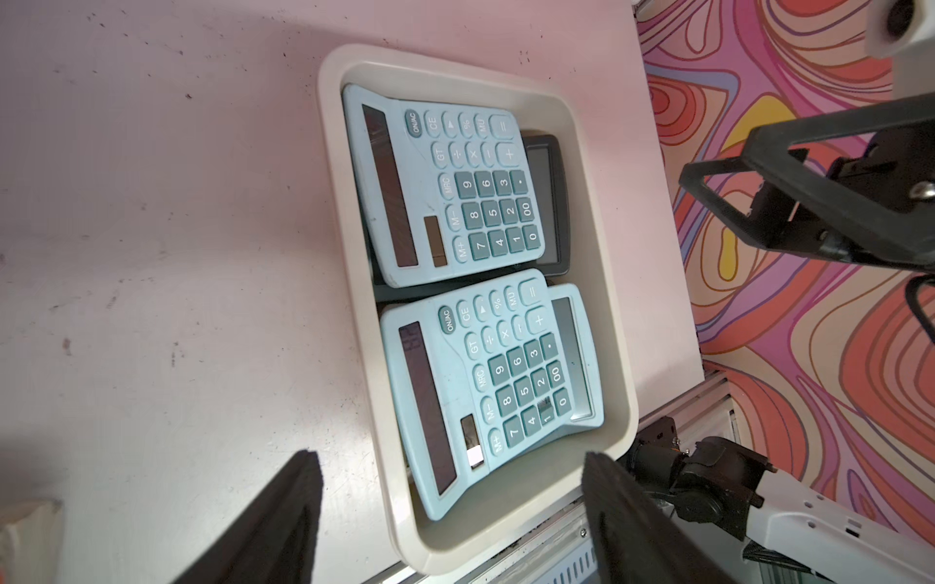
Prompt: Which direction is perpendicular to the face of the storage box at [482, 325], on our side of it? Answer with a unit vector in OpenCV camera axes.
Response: (0.52, -0.12, -0.85)

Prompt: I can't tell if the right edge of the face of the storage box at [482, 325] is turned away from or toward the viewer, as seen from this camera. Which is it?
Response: away

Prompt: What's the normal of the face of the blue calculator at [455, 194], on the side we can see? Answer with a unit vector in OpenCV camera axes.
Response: (0.47, -0.12, -0.87)

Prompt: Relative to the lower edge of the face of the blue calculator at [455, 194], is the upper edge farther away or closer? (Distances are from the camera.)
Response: farther away

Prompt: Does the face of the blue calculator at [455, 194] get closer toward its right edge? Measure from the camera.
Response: no

